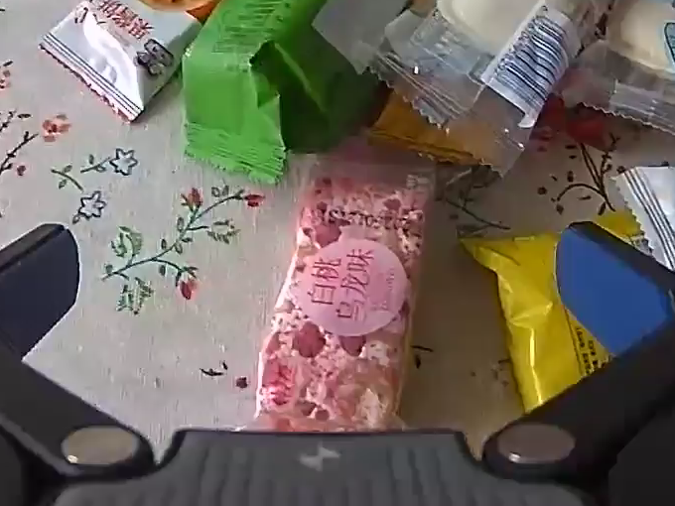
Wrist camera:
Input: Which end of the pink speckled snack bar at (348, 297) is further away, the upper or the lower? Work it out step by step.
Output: Ends: upper (378, 152); lower (315, 441)
Axis, lower to upper (right, down, forward): (0.21, -0.93, 0.30)
Result: Upper.
